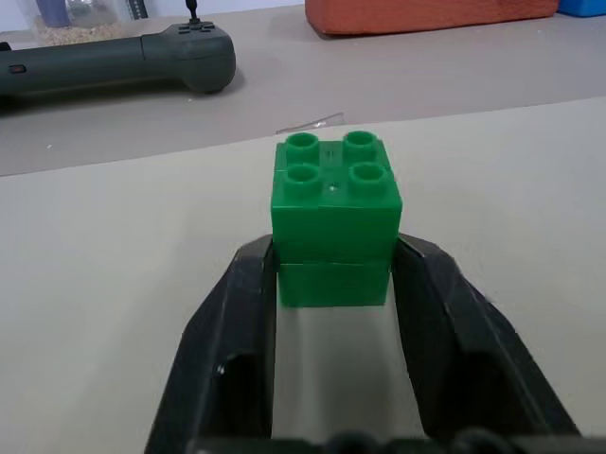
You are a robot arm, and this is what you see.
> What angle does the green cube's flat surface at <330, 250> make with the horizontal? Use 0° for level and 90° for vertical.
87 deg.
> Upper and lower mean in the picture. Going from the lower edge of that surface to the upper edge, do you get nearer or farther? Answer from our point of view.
Nearer.
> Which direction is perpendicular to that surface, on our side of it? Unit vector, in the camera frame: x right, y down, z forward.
[-0.08, 0.67, -0.74]
